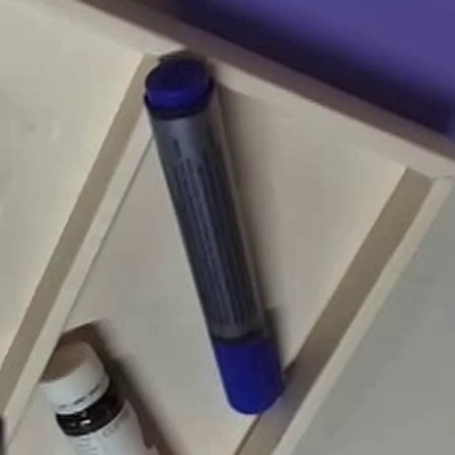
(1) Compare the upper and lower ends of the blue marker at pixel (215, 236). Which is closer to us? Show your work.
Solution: Ends: upper (171, 53); lower (259, 415)
Axis, lower to upper (right, down, forward): (-0.18, -0.74, -0.65)
Result: the upper end
